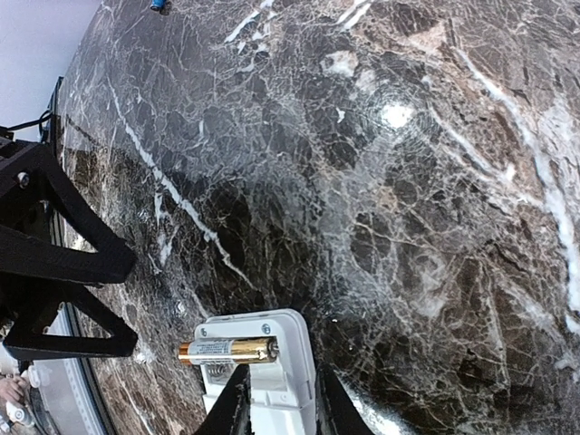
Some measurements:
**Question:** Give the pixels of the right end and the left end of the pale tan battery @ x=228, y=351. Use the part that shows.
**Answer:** x=277, y=349 and x=178, y=352

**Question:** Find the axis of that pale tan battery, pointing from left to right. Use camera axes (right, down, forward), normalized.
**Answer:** (0.91, -0.24, -0.34)

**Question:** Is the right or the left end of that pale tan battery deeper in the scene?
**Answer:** The left end

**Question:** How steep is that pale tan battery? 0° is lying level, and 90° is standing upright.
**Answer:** 12°

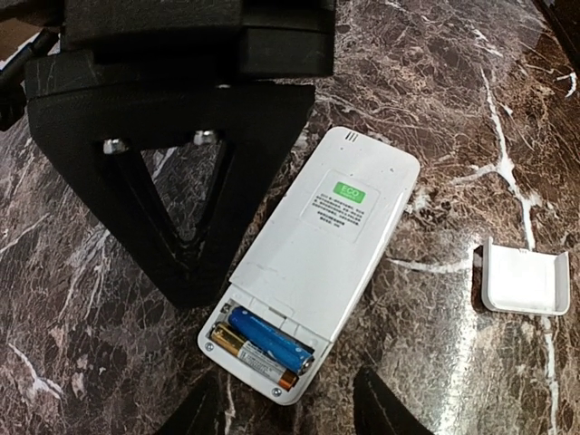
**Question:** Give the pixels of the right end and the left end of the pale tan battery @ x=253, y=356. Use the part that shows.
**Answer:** x=294, y=384 and x=213, y=327

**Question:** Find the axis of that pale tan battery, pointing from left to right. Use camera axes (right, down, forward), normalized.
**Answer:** (0.82, 0.41, -0.40)

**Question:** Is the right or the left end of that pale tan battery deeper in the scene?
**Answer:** The left end

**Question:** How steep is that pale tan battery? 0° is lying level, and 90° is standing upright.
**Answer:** 5°

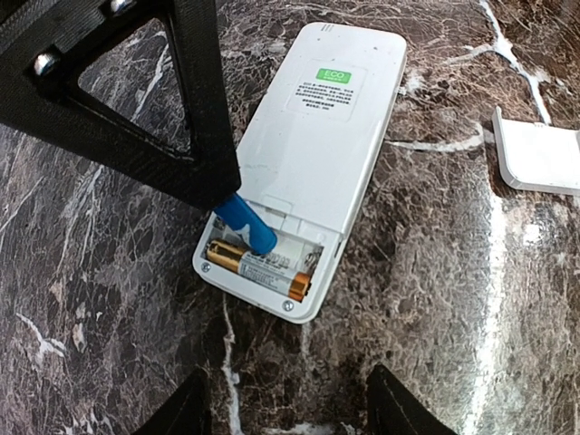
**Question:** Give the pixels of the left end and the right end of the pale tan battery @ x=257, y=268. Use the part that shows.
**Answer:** x=208, y=245 and x=308, y=291

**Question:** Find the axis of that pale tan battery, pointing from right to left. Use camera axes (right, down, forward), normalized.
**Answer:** (-0.89, -0.33, 0.32)

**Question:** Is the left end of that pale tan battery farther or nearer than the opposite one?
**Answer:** Farther

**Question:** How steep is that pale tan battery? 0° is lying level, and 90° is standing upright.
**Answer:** 0°

